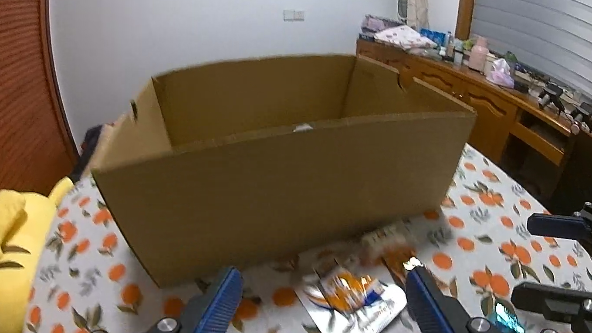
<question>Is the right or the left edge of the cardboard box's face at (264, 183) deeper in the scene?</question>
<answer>The right edge.</answer>
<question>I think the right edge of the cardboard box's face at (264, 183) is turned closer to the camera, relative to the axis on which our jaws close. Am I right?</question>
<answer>No.</answer>
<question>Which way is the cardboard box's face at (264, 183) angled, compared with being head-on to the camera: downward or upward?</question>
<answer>Downward.</answer>
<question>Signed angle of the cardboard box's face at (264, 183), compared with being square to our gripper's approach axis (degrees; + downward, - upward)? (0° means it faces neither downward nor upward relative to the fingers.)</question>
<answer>29</answer>
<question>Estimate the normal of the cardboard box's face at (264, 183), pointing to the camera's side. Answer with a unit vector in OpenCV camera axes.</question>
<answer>x=0.33, y=0.56, z=-0.76</answer>
